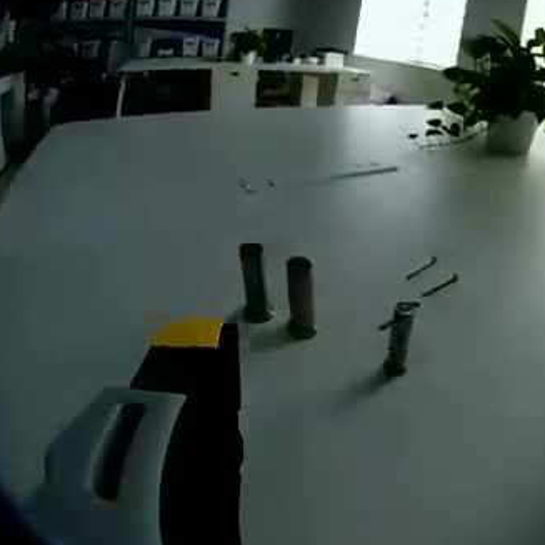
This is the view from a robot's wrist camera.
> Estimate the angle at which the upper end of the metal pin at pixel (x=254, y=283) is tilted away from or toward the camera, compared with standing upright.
0°
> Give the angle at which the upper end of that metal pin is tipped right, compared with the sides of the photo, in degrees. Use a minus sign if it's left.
-7
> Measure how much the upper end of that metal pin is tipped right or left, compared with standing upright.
0°
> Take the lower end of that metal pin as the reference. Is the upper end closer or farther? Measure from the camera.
Closer
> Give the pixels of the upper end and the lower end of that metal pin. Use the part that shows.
(x=250, y=243) and (x=259, y=322)
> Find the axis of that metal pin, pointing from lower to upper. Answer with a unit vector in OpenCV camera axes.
(-0.04, -0.81, -0.59)
